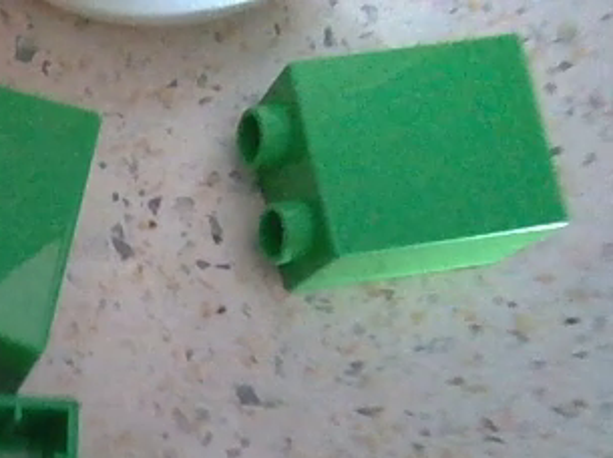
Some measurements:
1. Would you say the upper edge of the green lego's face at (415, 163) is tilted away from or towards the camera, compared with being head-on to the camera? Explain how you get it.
Normal (right, down, forward): [0.43, -0.39, -0.81]
Result: Away.
